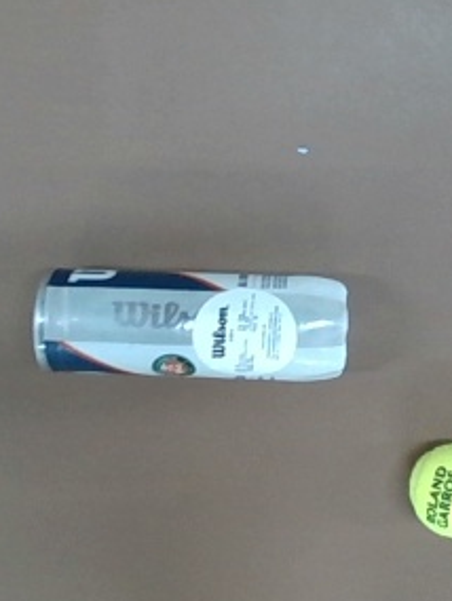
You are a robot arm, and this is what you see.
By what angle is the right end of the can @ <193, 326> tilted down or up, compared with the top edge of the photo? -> Down by 2 deg
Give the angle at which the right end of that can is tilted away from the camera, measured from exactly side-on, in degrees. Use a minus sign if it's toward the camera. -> -7
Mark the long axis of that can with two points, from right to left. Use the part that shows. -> <347, 332> and <34, 320>
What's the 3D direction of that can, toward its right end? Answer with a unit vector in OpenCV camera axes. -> x=1.00, y=0.04, z=-0.08
